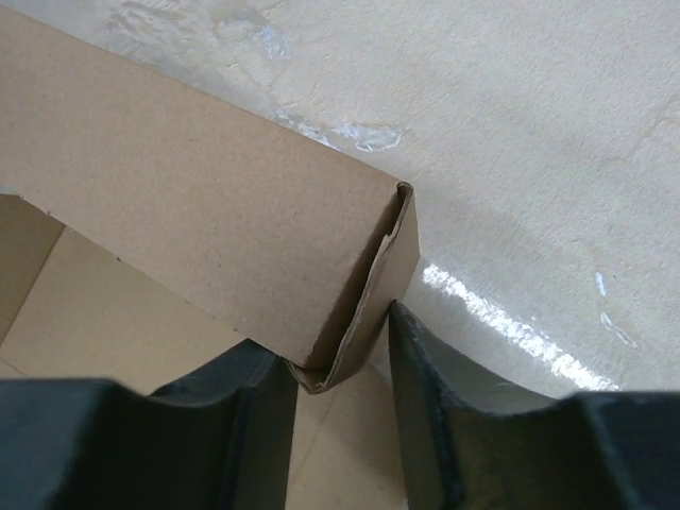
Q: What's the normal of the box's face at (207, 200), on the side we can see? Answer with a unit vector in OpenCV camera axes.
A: (-0.22, -0.15, -0.96)
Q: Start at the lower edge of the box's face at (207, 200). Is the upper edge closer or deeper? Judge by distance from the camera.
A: deeper
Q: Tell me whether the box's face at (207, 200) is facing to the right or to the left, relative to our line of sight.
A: left
